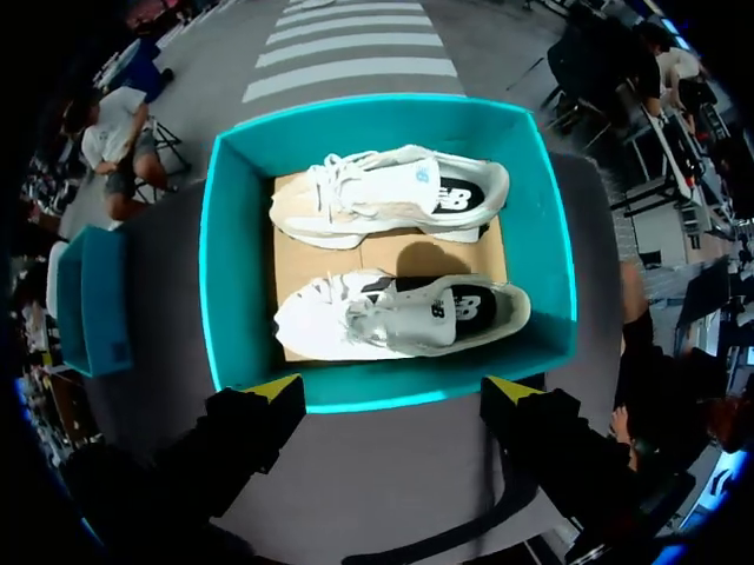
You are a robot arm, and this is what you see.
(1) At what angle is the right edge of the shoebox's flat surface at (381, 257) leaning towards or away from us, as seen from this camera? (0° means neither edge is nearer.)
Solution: Away by 1°
